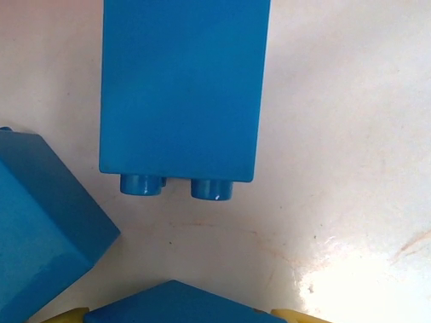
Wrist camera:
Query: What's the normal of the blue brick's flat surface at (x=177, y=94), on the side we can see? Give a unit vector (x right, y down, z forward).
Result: x=0.09, y=0.04, z=-1.00
